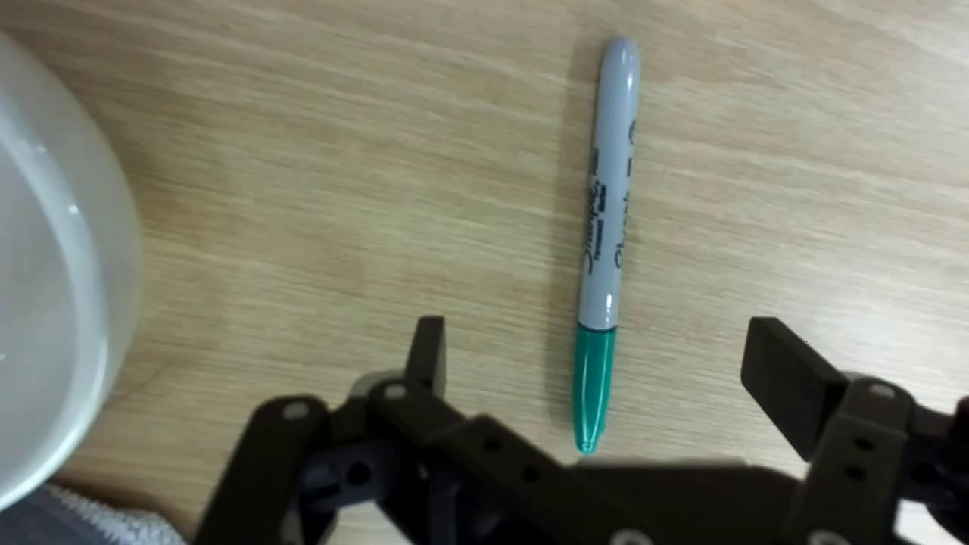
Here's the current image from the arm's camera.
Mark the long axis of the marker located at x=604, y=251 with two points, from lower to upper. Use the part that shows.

x=586, y=454 and x=623, y=38

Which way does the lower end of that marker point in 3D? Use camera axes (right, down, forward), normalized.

x=0.00, y=0.93, z=0.36

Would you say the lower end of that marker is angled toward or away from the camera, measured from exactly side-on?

away

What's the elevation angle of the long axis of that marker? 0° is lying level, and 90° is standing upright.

1°

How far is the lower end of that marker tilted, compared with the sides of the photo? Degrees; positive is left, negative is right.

5

